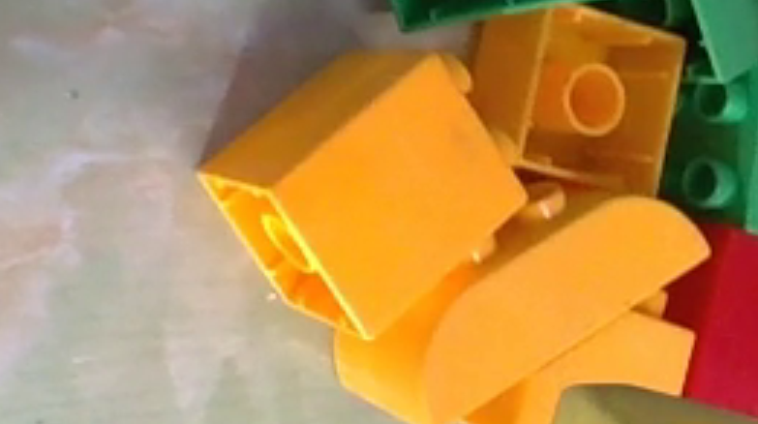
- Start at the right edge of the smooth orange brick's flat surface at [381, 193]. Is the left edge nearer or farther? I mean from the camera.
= nearer
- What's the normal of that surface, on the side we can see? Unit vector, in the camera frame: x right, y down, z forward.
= [0.49, 0.09, -0.87]
